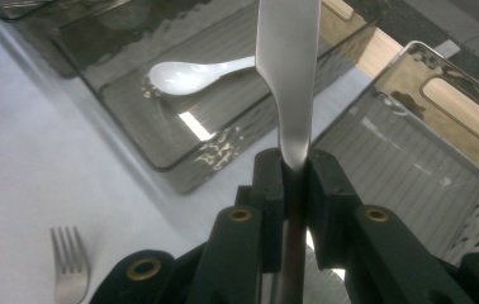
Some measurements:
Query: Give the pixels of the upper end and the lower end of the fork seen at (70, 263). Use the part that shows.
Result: (64, 225) and (76, 303)
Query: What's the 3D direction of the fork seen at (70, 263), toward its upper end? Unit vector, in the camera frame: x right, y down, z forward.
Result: x=-0.35, y=-0.87, z=0.36
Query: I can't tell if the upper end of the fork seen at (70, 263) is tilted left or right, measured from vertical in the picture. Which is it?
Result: Left
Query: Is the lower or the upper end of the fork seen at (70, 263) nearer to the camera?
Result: Lower
